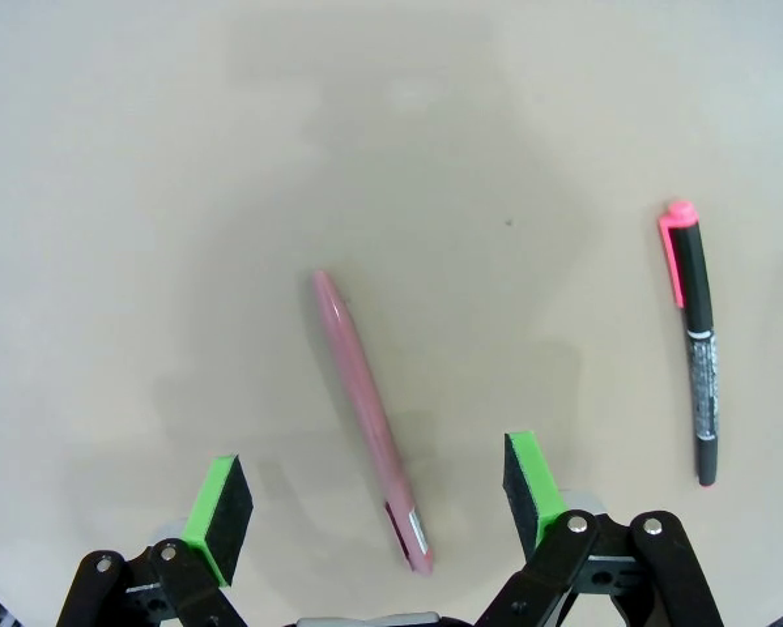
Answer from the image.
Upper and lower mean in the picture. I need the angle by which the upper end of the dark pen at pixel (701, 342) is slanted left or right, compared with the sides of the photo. 7 degrees left.
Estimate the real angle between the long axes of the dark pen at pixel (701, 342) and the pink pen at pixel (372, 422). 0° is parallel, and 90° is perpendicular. 9 degrees.
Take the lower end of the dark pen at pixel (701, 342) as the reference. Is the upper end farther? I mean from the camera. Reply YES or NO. NO
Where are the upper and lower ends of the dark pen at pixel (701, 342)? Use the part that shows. (675, 202) and (708, 485)
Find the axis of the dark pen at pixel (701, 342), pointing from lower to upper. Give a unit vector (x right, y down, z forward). (-0.42, -0.85, -0.33)
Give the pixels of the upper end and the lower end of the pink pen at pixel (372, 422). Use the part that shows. (321, 269) and (425, 575)
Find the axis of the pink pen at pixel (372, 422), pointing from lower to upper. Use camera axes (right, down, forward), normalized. (-0.26, -0.91, -0.33)
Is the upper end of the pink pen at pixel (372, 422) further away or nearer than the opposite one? Nearer.
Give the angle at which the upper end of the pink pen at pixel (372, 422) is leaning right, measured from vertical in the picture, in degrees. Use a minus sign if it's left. -19
